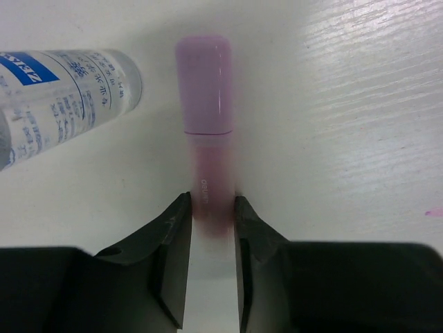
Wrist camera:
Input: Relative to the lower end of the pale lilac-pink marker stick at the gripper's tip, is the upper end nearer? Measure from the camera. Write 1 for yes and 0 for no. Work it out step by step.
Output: Ends: upper (202, 36); lower (216, 236)
Axis, lower to upper (right, down, forward): x=-0.05, y=-0.92, z=-0.40
Result: 1
